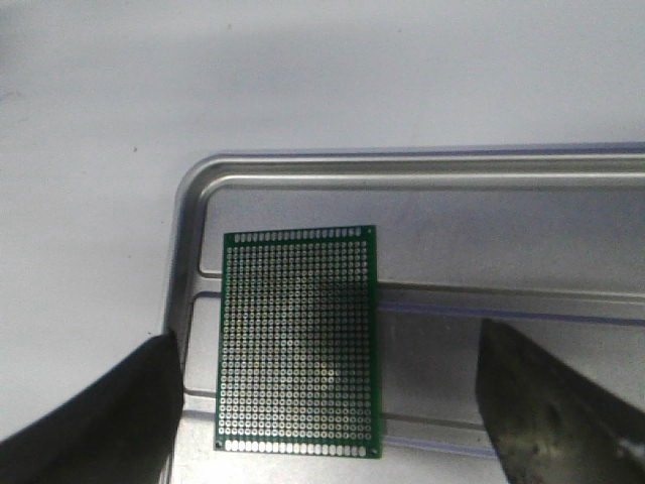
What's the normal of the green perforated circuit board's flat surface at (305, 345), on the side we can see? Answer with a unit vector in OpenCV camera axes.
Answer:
x=-0.23, y=-0.21, z=-0.95
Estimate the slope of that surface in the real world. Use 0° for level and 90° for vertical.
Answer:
1 deg
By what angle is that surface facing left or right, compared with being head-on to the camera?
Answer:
15 deg left
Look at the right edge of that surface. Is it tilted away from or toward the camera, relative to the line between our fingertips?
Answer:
toward the camera
